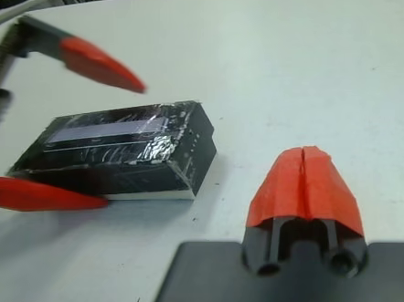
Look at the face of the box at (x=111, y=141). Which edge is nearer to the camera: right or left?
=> The right edge.
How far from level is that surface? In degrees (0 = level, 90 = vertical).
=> 4 degrees.
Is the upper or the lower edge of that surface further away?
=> The upper edge.
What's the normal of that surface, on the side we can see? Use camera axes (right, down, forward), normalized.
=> x=-0.39, y=-0.68, z=-0.63
